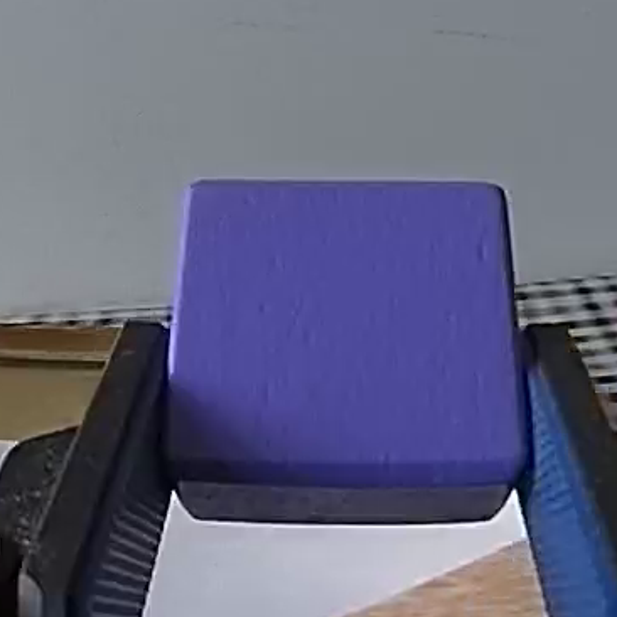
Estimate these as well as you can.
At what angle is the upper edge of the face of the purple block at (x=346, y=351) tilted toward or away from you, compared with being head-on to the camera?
23 degrees away
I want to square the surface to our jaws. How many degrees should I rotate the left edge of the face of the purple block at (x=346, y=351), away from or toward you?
turn it 1 degree toward me
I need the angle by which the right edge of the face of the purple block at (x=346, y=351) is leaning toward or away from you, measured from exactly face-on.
1 degree toward
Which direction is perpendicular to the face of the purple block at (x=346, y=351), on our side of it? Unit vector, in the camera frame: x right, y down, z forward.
[-0.04, -0.42, -0.90]
